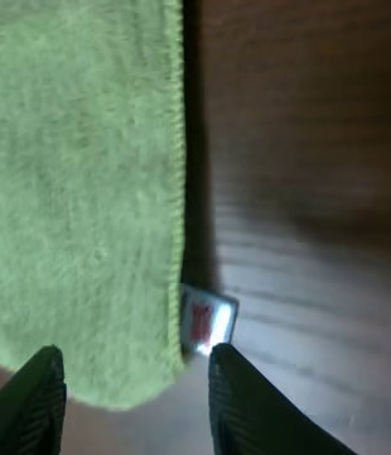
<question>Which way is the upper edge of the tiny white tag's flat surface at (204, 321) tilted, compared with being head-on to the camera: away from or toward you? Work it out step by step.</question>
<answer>Normal (right, down, forward): x=-0.39, y=0.25, z=-0.89
Result: Toward me</answer>
